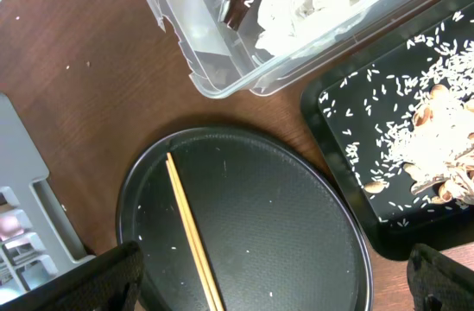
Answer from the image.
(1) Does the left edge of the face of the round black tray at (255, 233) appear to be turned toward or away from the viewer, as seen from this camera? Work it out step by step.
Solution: Normal (right, down, forward): (-0.47, 0.20, -0.86)
Result: Away.
